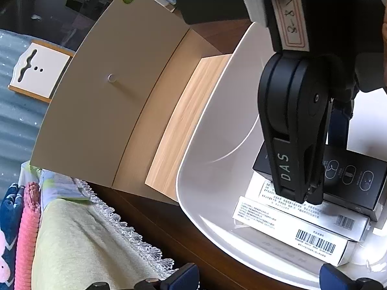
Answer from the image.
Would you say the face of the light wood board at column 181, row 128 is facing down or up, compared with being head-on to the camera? up
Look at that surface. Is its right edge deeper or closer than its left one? closer
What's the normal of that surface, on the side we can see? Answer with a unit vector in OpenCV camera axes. [-0.69, -0.36, -0.63]
